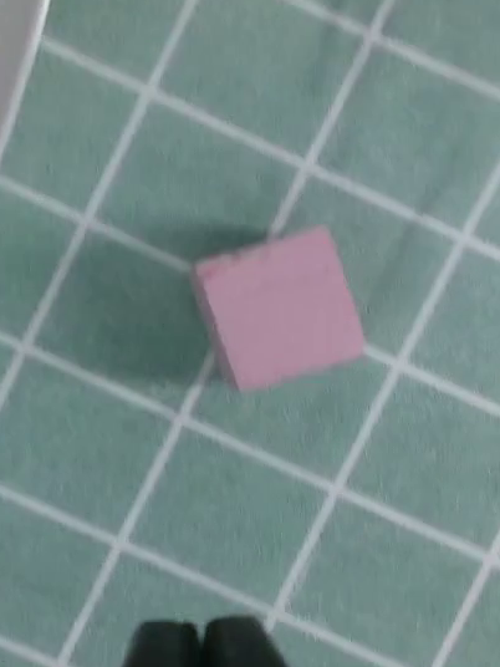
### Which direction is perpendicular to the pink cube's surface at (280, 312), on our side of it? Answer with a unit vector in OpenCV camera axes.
x=0.12, y=-0.01, z=-0.99

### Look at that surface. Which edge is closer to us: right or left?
left

